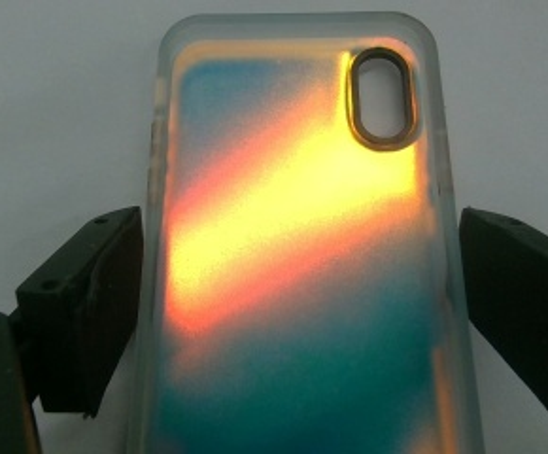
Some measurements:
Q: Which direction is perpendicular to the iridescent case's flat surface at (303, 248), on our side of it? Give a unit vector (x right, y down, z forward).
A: x=0.01, y=-0.26, z=-0.97
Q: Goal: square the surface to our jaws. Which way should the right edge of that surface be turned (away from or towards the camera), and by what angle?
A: turn it away from the camera by 1°
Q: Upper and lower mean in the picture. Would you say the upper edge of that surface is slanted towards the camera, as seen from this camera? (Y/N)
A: N
